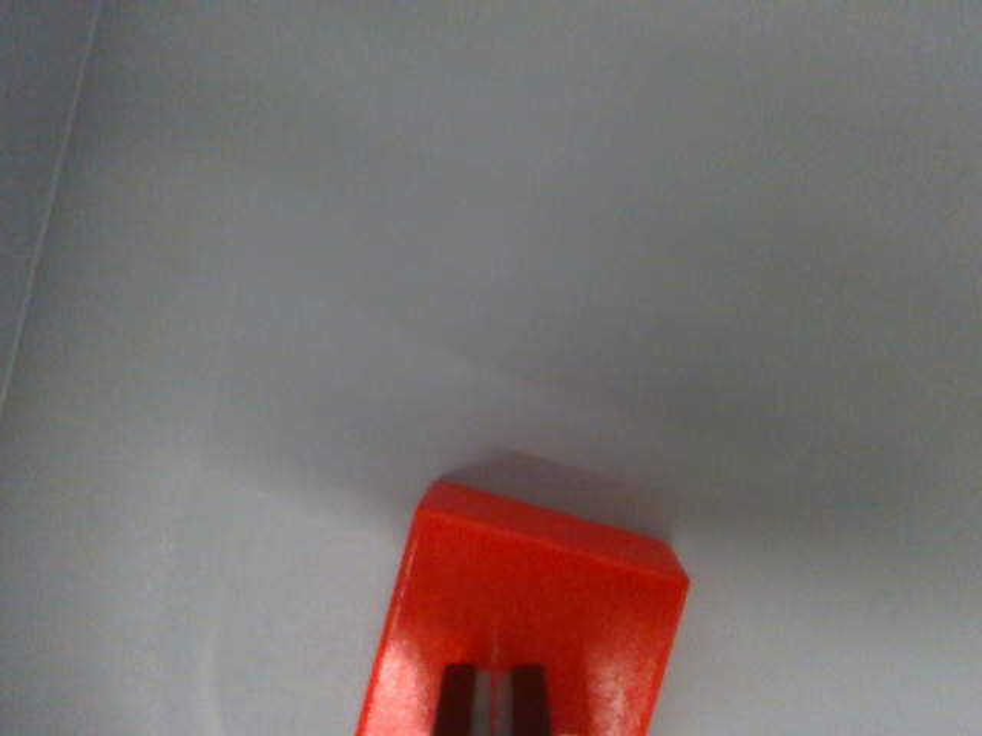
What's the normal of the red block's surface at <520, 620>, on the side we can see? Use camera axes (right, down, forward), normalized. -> (-0.01, 0.07, -1.00)
